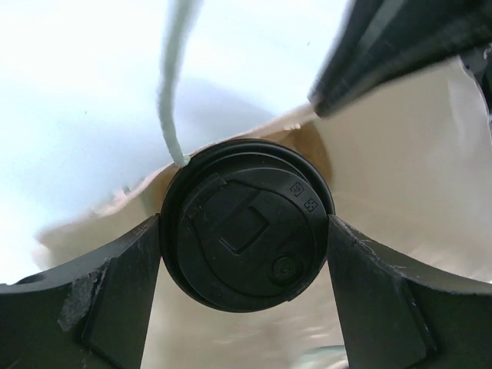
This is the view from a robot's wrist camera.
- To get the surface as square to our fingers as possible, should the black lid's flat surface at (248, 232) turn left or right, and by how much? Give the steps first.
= Normal (right, down, forward): [0.15, 0.14, -0.98]
Fingers: [0.00, -0.78, 0.63]
Result: turn it 12 deg left
